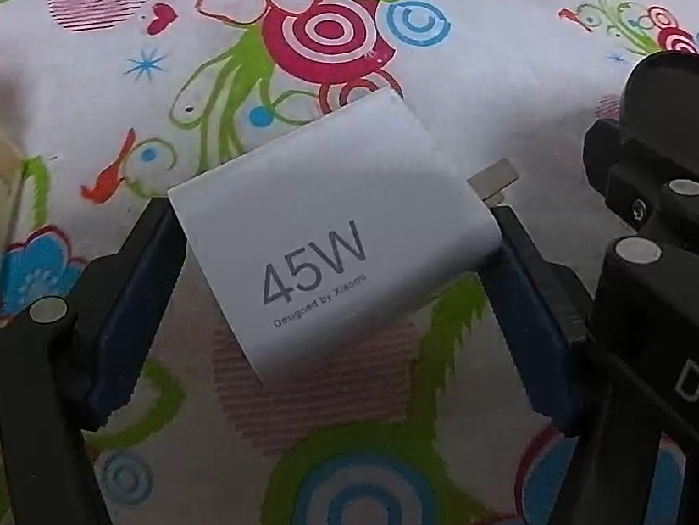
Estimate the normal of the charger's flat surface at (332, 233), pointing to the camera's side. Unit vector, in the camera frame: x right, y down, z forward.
x=0.04, y=-0.26, z=-0.97

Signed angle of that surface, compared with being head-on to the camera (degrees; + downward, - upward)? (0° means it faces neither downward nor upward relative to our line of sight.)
-18

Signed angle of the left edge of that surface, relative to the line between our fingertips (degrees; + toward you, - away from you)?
-1

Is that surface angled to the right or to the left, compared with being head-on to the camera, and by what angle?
0 deg.

